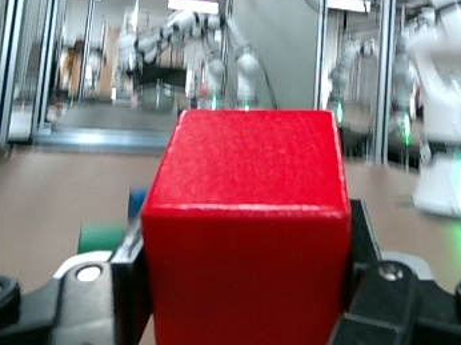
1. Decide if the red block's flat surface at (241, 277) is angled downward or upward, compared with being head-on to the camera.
Downward.
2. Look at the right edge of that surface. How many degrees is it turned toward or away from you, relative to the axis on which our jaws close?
0 deg.
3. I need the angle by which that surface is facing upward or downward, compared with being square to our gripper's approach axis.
12 deg downward.
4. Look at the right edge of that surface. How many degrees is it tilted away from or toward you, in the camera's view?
6 deg toward me.
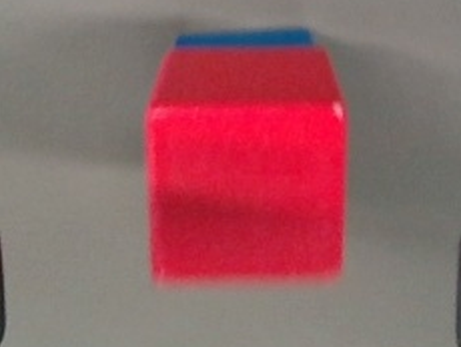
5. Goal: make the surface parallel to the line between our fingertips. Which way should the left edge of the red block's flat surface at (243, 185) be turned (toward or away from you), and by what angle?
Turn it 3 deg away from me.
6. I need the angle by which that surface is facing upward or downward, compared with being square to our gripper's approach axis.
4 deg downward.
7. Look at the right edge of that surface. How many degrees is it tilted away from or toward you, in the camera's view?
0 deg.
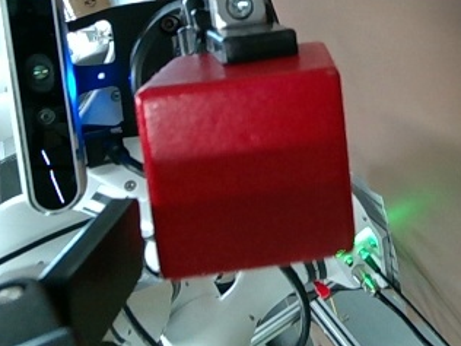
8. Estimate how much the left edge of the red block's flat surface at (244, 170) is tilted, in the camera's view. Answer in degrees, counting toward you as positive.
-7
